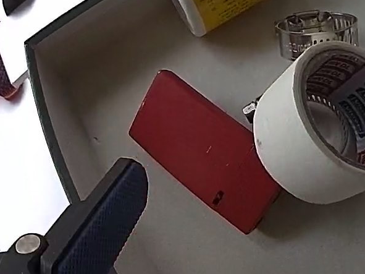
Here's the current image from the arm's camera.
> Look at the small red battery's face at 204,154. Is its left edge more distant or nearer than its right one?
more distant
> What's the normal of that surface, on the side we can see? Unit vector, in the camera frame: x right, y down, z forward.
x=-0.51, y=0.03, z=-0.86
